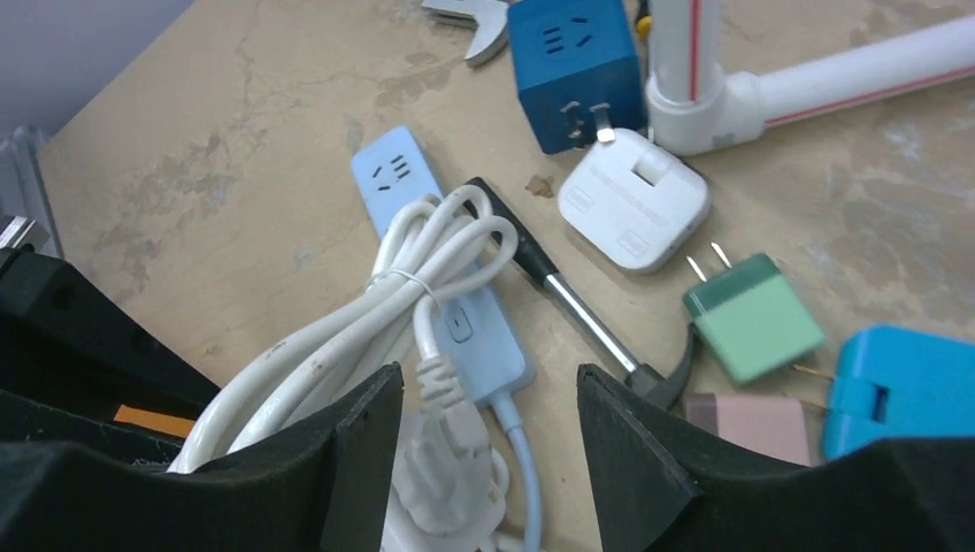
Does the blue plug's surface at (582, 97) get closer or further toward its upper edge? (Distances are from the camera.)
Closer
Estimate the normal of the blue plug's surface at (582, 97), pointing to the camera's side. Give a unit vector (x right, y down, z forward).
(0.06, 0.92, -0.39)
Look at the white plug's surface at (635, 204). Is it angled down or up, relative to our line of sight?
Up
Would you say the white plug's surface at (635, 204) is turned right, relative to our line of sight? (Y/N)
N
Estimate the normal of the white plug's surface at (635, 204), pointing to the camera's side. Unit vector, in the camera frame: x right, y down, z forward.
(-0.46, -0.13, -0.88)
